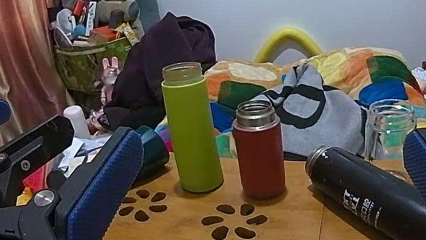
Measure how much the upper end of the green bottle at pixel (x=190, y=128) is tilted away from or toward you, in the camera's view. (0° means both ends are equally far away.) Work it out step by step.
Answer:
Ends: upper (x=180, y=63); lower (x=204, y=192)
Axis, lower to upper (right, down, forward): [-0.14, -0.93, -0.35]
Result: 22° toward
